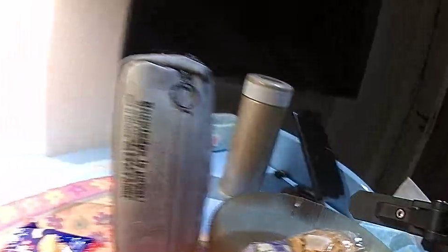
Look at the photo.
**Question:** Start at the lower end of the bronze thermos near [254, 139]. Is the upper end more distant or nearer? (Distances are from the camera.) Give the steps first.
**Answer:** Ends: upper [271, 77]; lower [236, 200]
Axis, lower to upper (right, down, forward): x=0.22, y=-0.92, z=-0.32
Result: Nearer.

